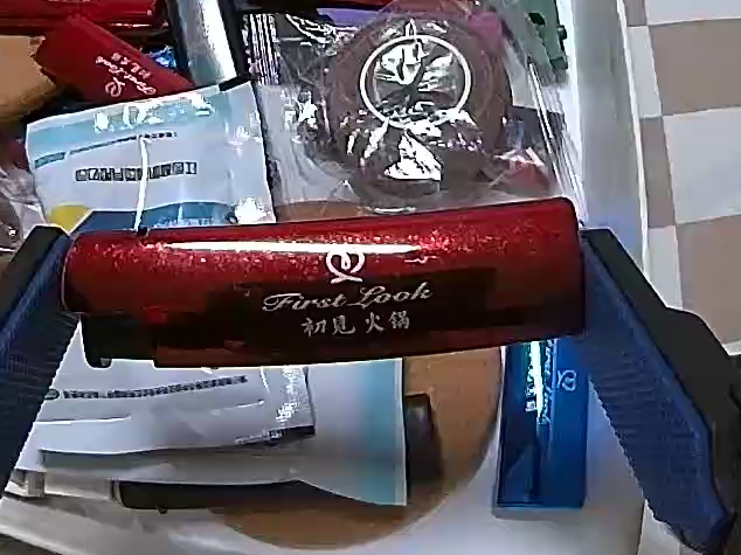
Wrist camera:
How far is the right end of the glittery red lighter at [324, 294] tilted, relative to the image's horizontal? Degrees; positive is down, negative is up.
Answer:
-3
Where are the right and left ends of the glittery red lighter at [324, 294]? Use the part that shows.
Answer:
[585, 268] and [62, 298]
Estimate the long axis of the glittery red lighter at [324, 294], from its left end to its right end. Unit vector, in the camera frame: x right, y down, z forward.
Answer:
x=1.00, y=-0.07, z=0.04
